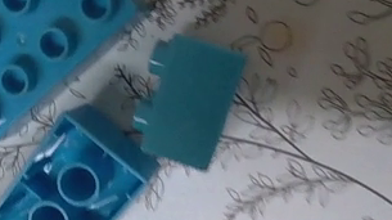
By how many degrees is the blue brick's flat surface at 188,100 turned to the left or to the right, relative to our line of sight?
7 degrees left
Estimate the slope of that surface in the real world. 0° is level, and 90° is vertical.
2 degrees
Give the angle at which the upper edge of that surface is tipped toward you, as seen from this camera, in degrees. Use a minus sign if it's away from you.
6
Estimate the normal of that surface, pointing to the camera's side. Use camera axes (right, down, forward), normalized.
[-0.11, 0.13, -0.99]
